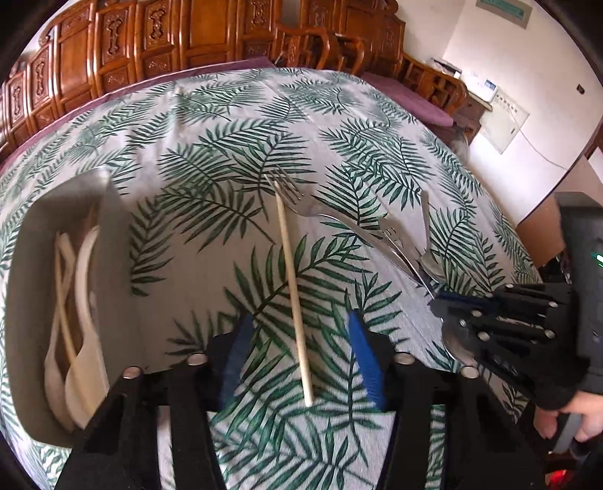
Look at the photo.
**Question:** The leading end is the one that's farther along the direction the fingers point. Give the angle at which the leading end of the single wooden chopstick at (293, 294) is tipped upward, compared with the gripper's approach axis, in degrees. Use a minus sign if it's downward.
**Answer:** 45

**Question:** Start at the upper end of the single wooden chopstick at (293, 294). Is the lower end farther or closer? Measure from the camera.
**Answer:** Closer

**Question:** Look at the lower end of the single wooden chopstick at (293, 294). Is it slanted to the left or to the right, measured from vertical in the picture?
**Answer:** Right

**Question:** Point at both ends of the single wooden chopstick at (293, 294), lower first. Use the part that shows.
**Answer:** (311, 406) and (278, 181)

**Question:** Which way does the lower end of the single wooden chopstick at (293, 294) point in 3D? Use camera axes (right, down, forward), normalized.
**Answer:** [0.15, 0.83, -0.53]

